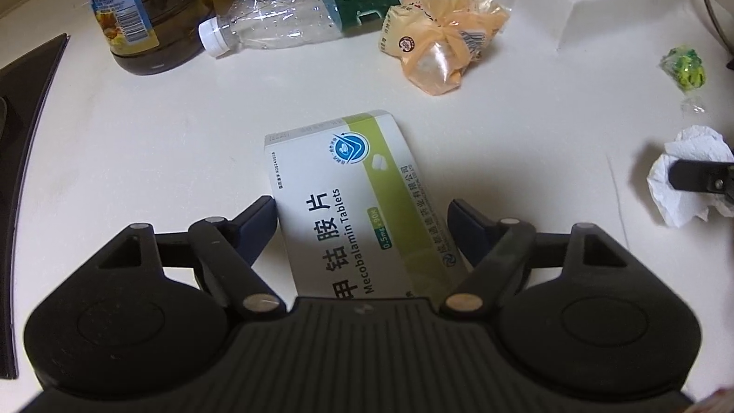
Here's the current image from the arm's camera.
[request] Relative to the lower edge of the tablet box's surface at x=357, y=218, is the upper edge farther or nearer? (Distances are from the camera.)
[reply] Farther
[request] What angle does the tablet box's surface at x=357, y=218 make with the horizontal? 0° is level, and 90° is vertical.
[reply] 4 degrees
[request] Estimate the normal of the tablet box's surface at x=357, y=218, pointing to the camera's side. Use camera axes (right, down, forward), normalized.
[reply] x=-0.03, y=-0.40, z=-0.92
